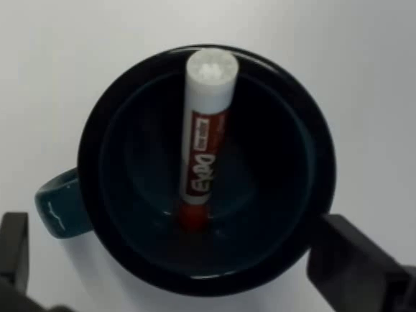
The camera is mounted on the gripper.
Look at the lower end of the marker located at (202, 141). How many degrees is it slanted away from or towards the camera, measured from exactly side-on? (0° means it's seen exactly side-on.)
55 degrees away

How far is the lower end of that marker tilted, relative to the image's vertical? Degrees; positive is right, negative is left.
-7

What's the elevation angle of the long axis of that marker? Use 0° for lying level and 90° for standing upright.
48 degrees

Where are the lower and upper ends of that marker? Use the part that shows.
(191, 231) and (214, 48)

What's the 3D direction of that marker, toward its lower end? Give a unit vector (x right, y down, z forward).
(-0.08, 0.58, 0.81)

